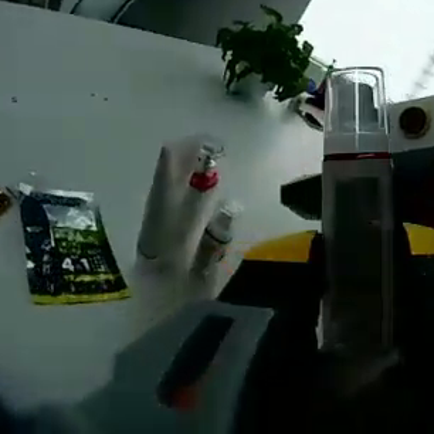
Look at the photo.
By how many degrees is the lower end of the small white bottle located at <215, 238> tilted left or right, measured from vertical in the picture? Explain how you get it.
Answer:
Ends: lower <199, 276>; upper <232, 201>
Result: 24 degrees left
